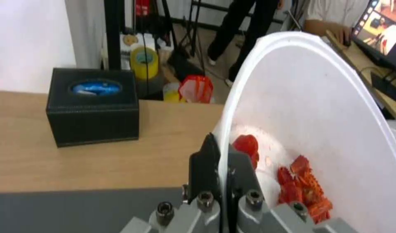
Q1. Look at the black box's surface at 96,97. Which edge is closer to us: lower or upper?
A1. the lower edge

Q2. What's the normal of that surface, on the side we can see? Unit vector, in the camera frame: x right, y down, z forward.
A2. x=0.24, y=-0.72, z=-0.65

